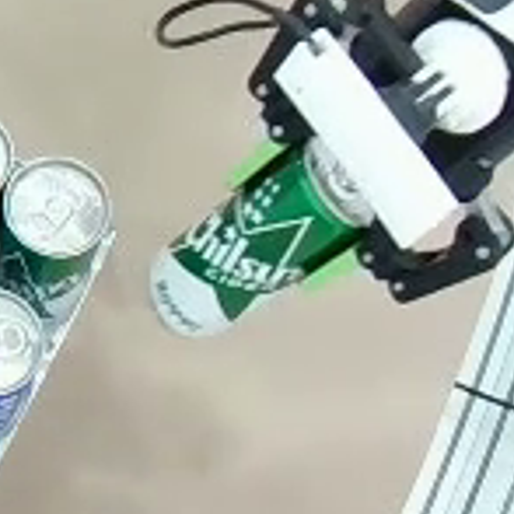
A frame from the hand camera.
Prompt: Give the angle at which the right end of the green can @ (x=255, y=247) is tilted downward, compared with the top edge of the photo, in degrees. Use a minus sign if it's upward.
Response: -37

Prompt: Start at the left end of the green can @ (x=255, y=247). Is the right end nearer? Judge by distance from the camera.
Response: yes

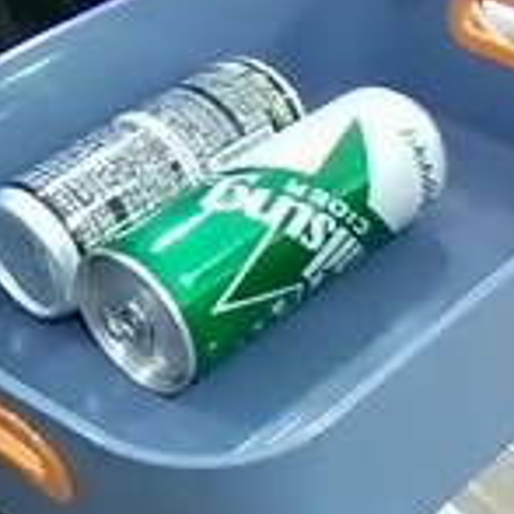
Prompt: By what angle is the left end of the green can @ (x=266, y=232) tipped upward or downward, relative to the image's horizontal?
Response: 36 deg down

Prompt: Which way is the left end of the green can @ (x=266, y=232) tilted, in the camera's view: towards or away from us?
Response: towards

